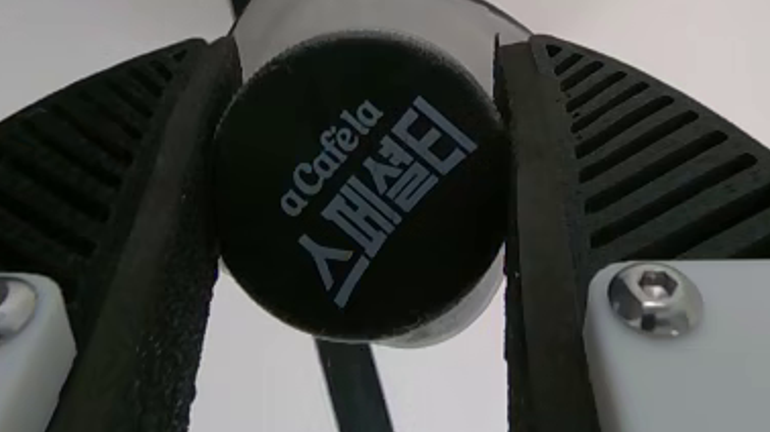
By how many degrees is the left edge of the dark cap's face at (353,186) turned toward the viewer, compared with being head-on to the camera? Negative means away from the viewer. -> -9
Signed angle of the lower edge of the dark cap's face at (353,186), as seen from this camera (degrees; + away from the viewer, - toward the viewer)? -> 18
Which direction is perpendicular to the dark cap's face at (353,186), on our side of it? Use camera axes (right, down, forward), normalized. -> x=-0.10, y=0.34, z=-0.93
